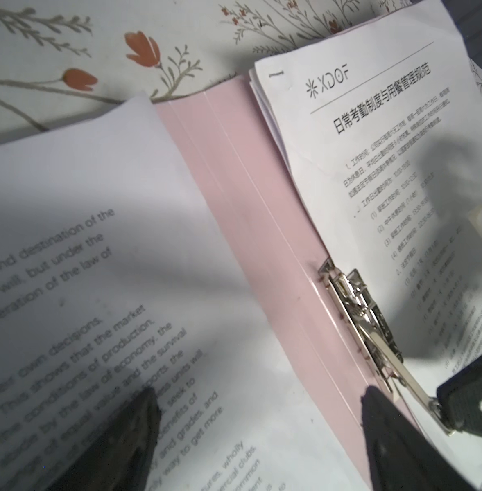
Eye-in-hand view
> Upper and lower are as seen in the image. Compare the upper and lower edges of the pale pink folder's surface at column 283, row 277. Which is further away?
Upper
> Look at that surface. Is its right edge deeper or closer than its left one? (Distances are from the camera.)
Deeper
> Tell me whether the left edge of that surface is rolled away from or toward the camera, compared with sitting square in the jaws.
Toward
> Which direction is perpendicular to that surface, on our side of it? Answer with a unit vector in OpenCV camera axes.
x=0.51, y=-0.19, z=-0.84
